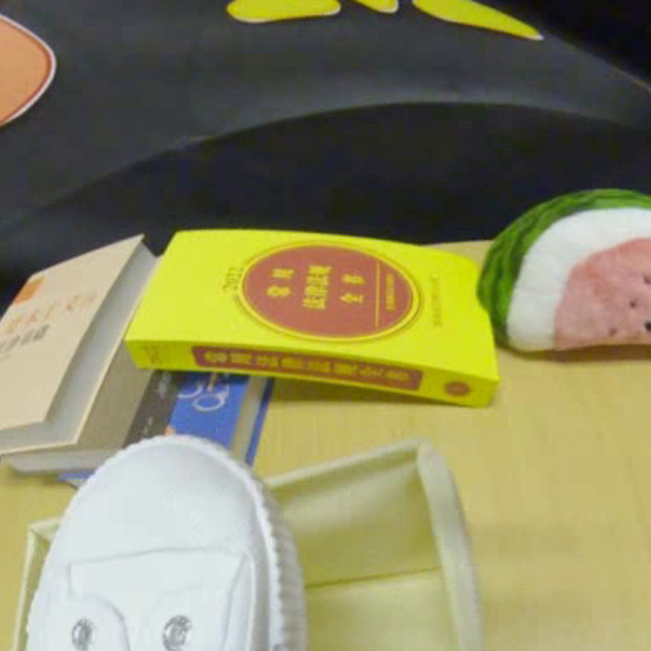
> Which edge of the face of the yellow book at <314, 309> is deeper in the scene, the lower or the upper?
upper
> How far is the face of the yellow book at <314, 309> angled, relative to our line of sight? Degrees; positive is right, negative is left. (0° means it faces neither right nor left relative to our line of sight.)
1
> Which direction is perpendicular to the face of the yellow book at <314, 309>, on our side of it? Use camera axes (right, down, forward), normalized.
[0.03, -0.71, -0.71]
